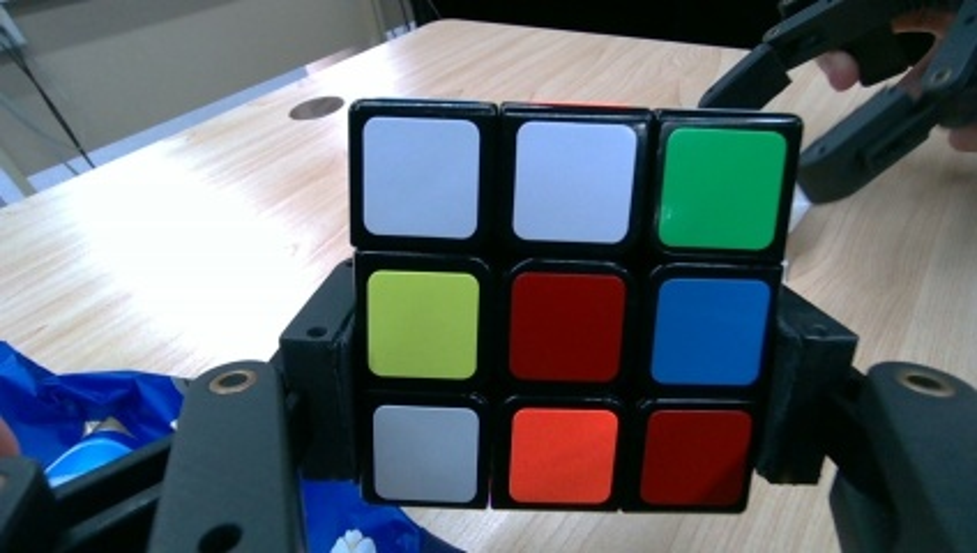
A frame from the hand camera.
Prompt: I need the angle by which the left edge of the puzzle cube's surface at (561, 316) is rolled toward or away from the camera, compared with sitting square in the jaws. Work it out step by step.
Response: Normal (right, down, forward): [-0.04, 0.18, -0.98]
Line between the fingertips: [1.00, 0.00, 0.00]
Result: 2° away from the camera

